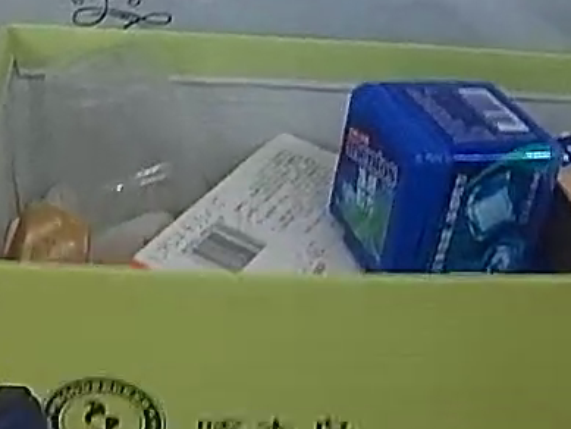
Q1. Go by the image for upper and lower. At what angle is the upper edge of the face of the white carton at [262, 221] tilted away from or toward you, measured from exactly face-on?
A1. 58° away.

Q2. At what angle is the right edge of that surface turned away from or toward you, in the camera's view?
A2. 2° away.

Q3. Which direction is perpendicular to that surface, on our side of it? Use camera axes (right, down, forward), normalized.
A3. x=0.03, y=-0.85, z=-0.53

